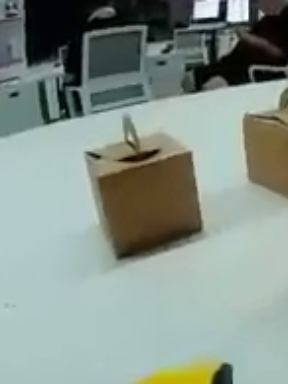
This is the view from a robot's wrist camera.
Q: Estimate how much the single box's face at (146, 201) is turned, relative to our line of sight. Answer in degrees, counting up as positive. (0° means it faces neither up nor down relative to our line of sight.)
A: -20
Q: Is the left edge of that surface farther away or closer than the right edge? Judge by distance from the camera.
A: closer
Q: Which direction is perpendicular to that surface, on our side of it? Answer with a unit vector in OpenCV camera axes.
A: (0.26, 0.32, -0.91)
